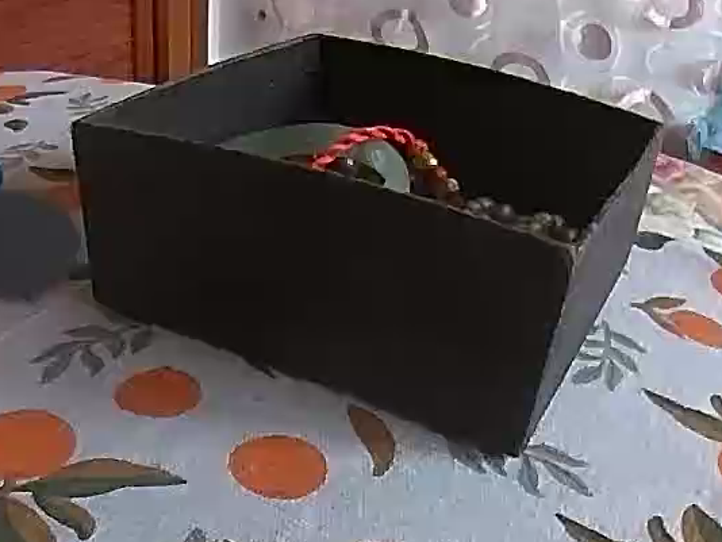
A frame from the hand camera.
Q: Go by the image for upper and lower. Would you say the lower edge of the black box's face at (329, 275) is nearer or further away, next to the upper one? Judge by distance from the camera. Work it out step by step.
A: Normal (right, down, forward): (-0.44, 0.40, -0.80)
Result: further away
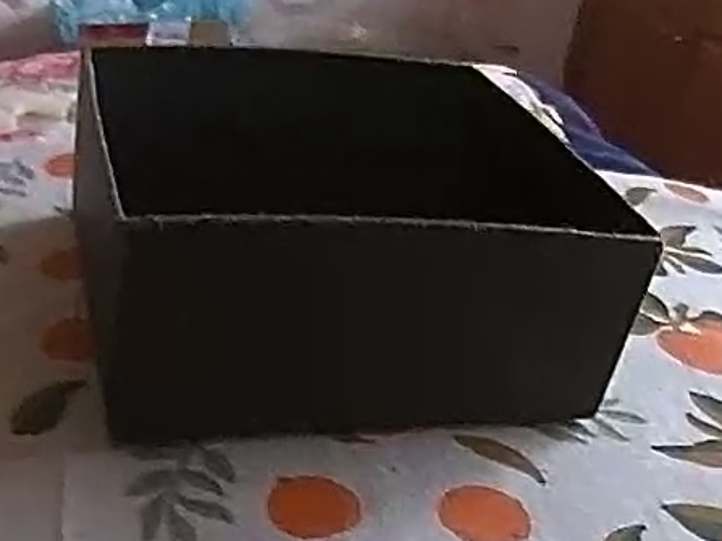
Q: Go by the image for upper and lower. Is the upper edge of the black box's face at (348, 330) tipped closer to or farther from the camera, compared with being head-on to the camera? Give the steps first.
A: Normal (right, down, forward): (0.29, 0.50, -0.81)
Result: closer
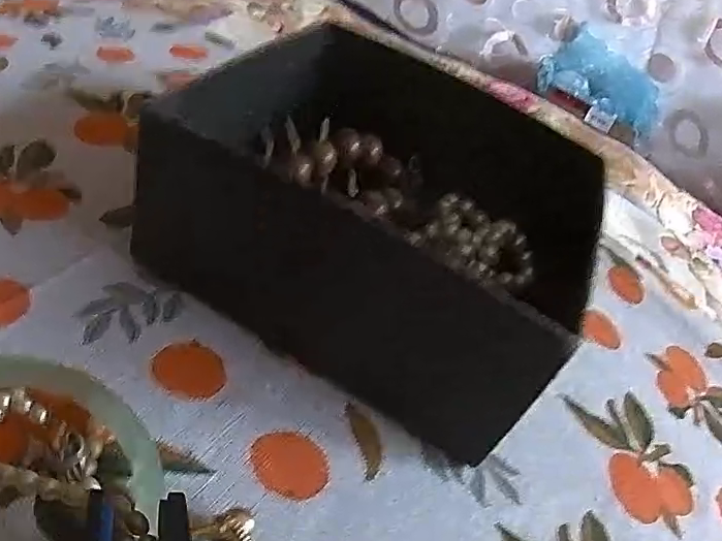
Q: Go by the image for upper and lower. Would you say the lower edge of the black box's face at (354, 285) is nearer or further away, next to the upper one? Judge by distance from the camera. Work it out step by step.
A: Normal (right, down, forward): (-0.40, 0.49, -0.77)
Result: further away
